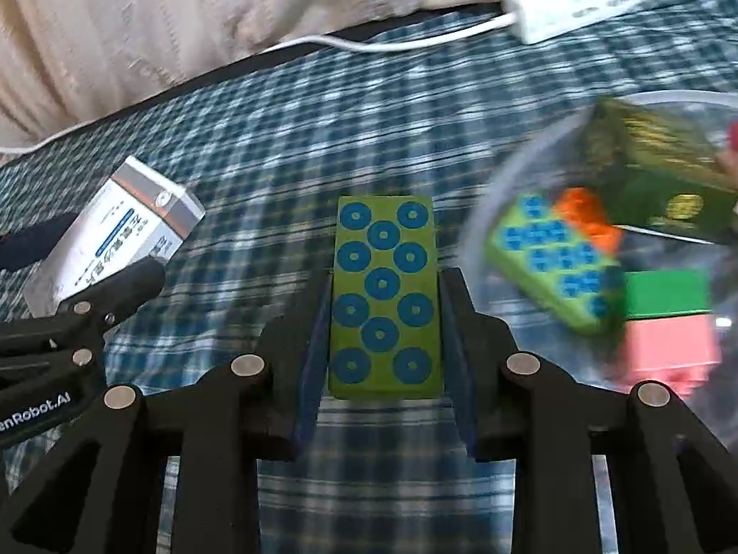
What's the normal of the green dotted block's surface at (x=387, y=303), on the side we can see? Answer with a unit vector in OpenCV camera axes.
[-0.06, -0.36, -0.93]
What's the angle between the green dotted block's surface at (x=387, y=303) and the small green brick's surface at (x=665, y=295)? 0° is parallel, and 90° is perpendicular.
19°
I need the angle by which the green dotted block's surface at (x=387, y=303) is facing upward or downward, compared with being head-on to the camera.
upward by 18°
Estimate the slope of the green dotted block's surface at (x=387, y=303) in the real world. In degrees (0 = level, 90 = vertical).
20°
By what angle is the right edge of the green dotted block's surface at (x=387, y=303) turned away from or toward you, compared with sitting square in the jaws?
toward me by 1°
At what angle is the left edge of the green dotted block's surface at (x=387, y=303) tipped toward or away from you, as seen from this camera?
away from me by 2°
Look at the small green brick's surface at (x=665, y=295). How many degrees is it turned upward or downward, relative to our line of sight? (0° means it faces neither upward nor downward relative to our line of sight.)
upward by 32°
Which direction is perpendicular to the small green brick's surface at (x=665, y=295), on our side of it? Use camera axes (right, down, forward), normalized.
[-0.27, -0.56, -0.78]
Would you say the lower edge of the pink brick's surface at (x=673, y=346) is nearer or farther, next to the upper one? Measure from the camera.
nearer
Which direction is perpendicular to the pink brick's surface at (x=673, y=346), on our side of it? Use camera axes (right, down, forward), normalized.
[-0.30, -0.53, -0.79]
